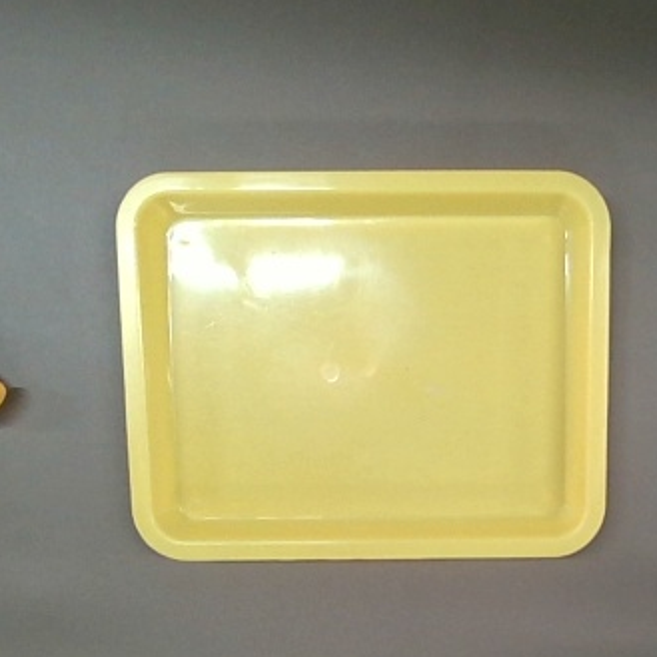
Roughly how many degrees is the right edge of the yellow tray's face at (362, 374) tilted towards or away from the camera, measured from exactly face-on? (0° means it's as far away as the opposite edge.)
6° towards

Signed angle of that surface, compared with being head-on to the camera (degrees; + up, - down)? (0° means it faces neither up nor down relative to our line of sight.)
0

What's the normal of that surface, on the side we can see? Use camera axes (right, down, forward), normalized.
[-0.14, -0.06, -0.99]

